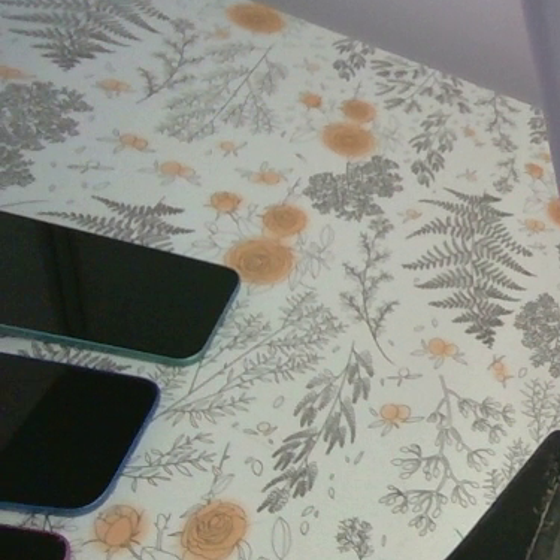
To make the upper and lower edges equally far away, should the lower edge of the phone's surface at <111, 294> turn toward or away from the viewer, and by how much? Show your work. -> Normal (right, down, forward): [0.07, -0.61, -0.79]
Result: turn it 37 degrees away from the viewer
